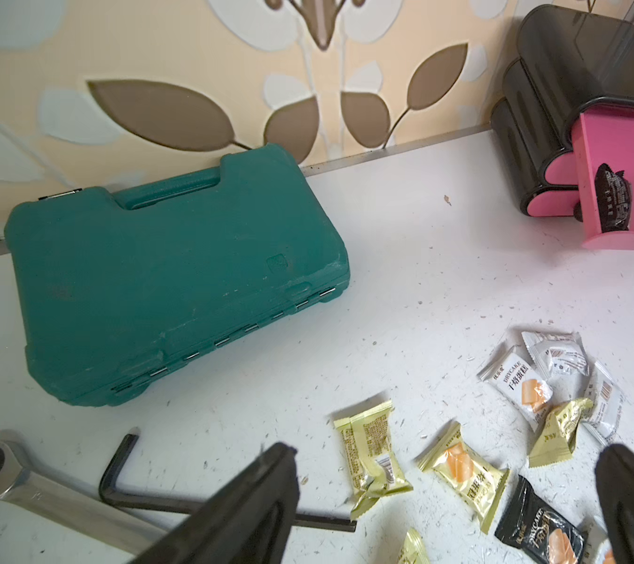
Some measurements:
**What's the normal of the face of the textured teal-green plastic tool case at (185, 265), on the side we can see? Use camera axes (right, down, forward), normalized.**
[-0.12, -0.49, -0.86]

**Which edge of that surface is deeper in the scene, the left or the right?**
Left

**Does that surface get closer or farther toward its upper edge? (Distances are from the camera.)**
Farther

